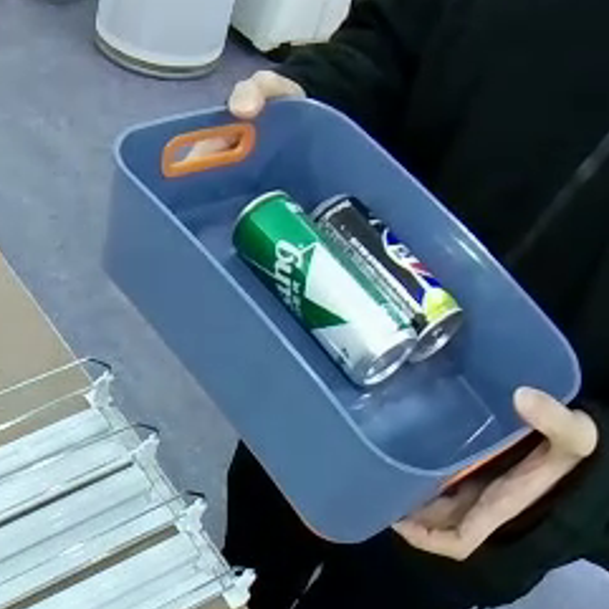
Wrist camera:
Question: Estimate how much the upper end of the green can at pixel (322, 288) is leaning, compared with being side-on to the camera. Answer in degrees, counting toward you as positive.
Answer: -19

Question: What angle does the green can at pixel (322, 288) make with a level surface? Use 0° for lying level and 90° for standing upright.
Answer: 2°.

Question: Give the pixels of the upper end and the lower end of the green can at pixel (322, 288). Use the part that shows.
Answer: (246, 207) and (394, 371)

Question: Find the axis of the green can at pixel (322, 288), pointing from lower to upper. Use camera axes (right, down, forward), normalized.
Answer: x=-0.63, y=-0.71, z=0.32

